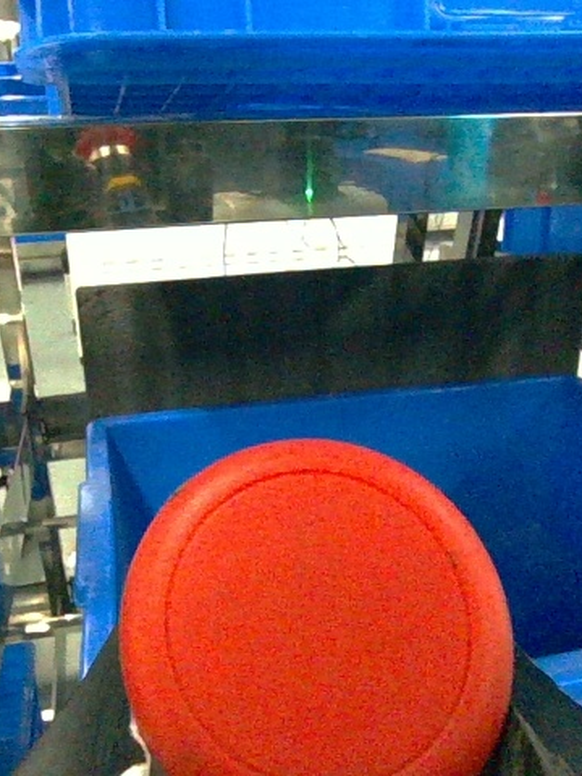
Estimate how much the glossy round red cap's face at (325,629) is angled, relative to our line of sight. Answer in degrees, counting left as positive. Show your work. Normal (right, down, forward): [0.15, -0.24, -0.96]
Result: -12
